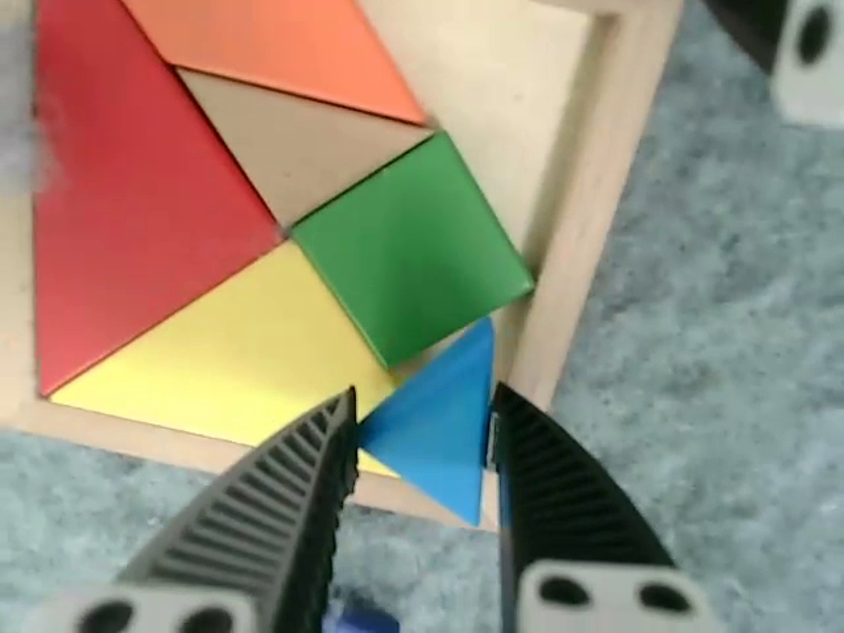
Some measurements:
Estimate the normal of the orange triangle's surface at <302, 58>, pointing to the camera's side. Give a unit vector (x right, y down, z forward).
x=-0.03, y=0.35, z=-0.94
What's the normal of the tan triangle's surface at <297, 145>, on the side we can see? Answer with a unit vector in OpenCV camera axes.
x=-0.05, y=0.36, z=-0.93
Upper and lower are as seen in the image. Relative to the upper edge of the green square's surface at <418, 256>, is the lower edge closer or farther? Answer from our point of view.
farther
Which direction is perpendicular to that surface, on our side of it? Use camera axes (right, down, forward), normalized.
x=-0.04, y=0.35, z=-0.93
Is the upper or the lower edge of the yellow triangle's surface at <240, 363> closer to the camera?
the upper edge
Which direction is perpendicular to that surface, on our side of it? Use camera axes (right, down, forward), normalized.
x=-0.06, y=0.37, z=-0.93
